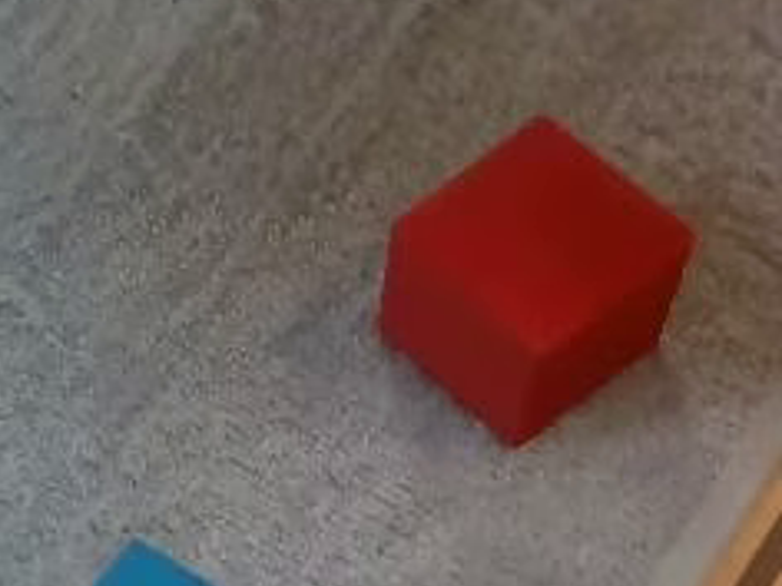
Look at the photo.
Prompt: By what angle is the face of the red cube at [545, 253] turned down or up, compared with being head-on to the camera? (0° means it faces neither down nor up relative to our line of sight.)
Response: 31° up

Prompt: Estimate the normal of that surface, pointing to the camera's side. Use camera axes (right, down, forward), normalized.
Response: (0.05, -0.50, -0.87)

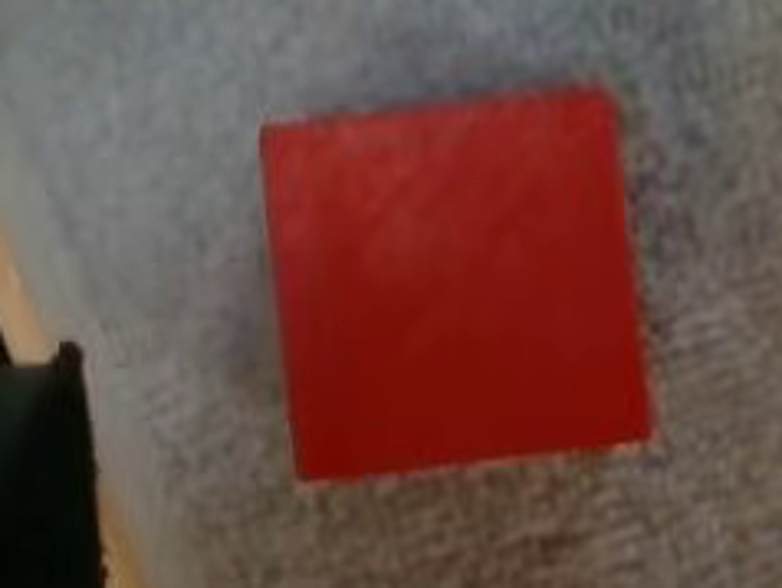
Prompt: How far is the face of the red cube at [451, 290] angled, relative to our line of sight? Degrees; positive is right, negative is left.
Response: -3

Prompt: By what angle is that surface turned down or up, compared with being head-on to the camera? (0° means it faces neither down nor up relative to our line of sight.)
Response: 4° down

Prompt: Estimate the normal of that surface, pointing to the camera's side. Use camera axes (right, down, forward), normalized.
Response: (-0.08, 0.07, -0.99)

